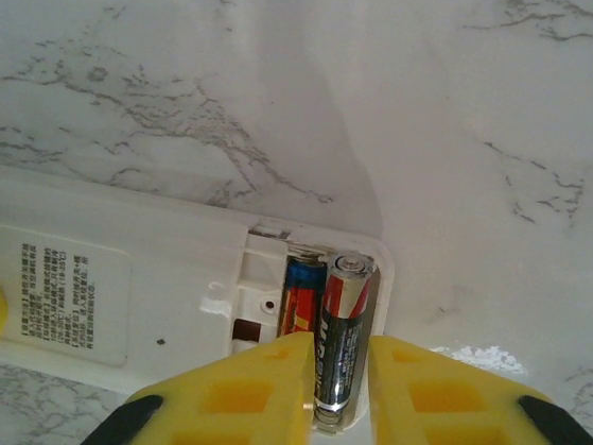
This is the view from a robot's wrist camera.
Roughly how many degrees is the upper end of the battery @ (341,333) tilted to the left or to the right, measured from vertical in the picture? 8° right.
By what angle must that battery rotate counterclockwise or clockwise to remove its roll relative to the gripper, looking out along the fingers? Turn it 8° CCW.
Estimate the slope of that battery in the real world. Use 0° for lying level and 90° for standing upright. 3°.
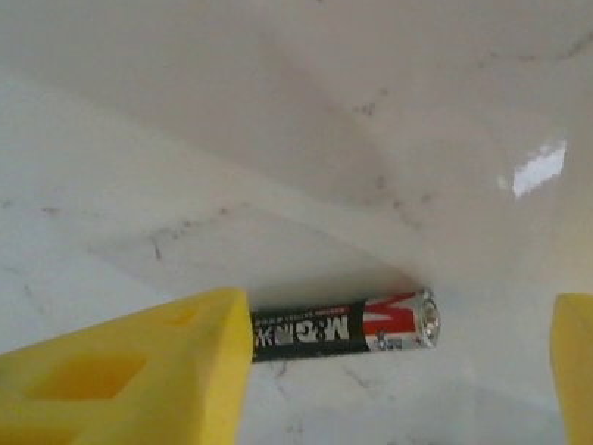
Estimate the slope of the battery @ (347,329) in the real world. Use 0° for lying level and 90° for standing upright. 1°.
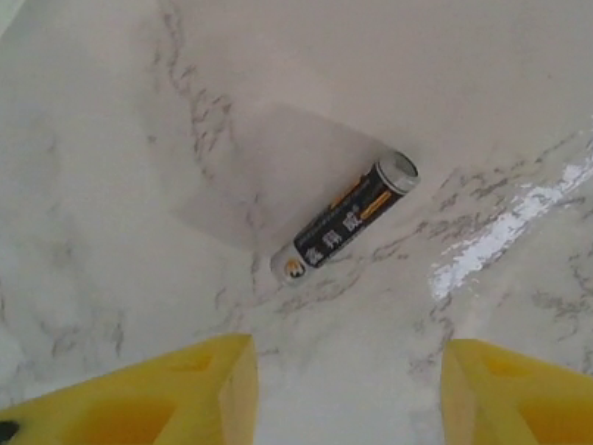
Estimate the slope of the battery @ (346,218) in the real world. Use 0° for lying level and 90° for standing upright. 1°.
